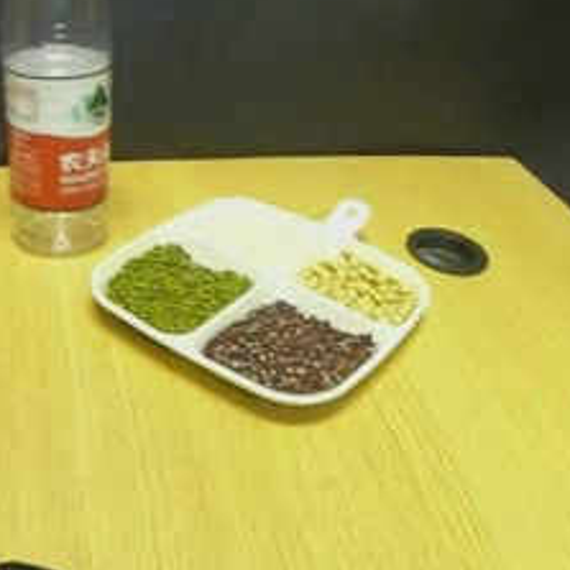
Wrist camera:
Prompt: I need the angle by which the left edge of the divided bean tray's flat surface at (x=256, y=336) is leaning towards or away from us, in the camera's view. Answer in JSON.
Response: {"direction": "towards", "degrees": 8}

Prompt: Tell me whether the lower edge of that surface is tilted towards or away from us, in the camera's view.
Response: Towards.

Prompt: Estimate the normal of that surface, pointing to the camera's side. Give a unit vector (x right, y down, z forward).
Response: (0.11, -0.78, -0.61)

